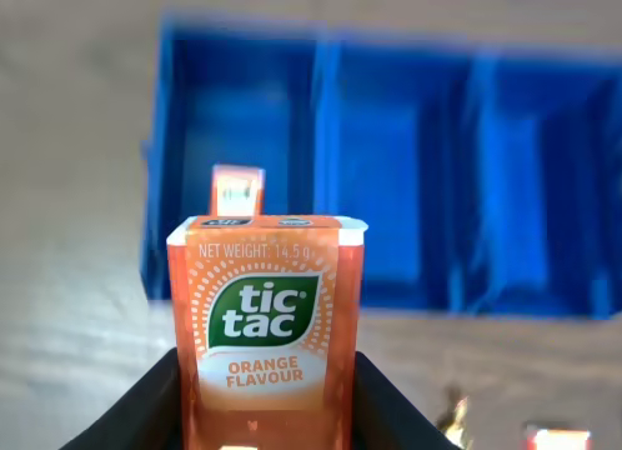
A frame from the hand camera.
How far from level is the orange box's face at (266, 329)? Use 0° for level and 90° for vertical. 17 degrees.
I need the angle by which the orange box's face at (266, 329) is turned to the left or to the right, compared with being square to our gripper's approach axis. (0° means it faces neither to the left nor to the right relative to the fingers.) 4 degrees to the right.
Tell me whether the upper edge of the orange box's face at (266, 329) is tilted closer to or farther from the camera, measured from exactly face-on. Closer to the camera.
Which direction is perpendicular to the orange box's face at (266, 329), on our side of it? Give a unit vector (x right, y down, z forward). x=0.12, y=0.13, z=-0.98
